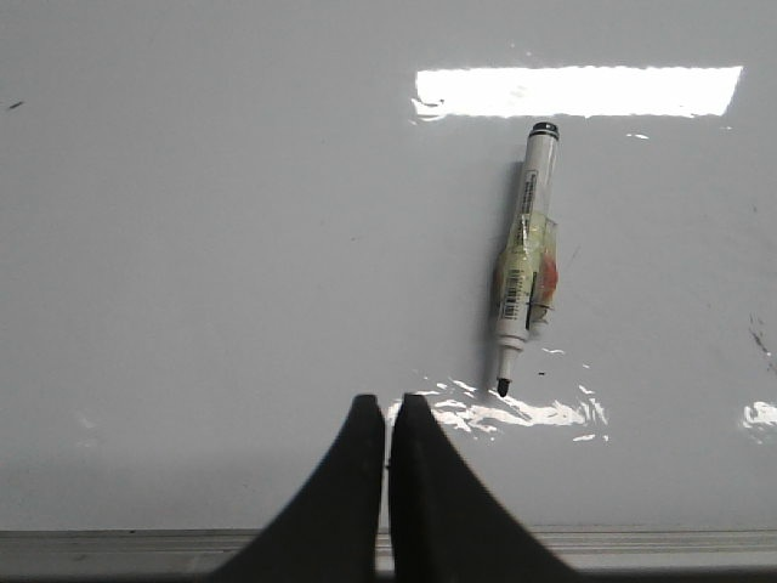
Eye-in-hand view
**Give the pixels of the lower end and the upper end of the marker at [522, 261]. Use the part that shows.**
[502, 396] and [544, 122]

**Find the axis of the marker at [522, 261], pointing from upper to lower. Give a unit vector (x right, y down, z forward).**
(-0.21, 0.94, -0.27)

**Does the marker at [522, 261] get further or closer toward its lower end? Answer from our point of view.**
closer

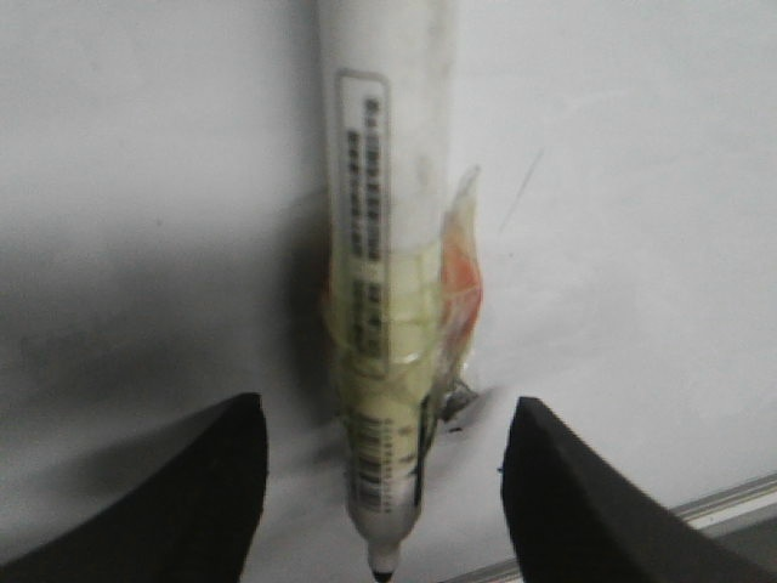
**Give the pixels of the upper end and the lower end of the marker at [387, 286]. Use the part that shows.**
[384, 0] and [390, 581]

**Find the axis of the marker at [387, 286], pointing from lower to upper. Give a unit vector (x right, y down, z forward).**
(-0.01, -0.84, -0.54)

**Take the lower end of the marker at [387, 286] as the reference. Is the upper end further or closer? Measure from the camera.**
closer

